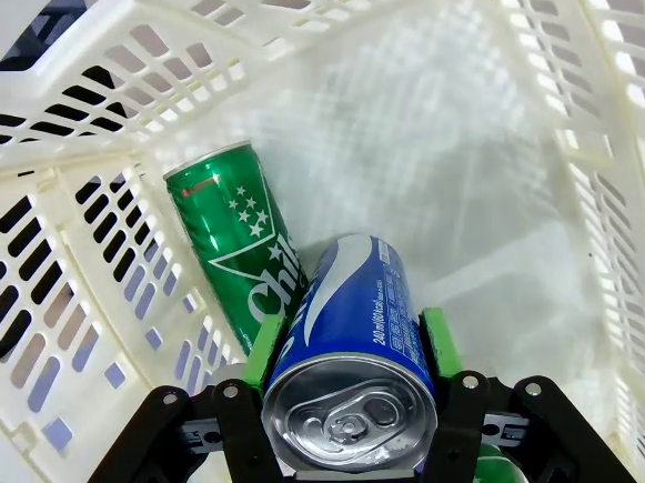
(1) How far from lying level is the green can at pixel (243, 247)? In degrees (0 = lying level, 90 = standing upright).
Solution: 1°.
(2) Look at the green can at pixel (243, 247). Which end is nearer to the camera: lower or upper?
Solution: Upper.
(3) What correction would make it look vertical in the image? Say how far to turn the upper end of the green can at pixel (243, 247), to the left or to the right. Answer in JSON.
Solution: {"turn": "right", "degrees": 20}
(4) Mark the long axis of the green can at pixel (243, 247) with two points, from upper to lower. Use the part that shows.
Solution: (211, 152) and (280, 340)
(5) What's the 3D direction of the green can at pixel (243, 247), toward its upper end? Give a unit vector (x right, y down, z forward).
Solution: [-0.31, -0.93, -0.22]
